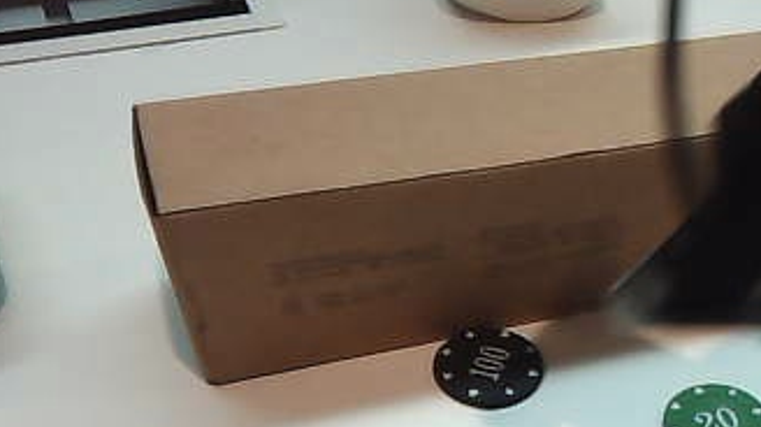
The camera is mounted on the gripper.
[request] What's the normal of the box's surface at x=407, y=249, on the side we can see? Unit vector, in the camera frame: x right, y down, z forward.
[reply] [0.21, 0.52, -0.83]
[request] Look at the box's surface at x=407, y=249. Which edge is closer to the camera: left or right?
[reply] Left
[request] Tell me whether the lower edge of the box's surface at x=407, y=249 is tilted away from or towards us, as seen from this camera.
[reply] Away
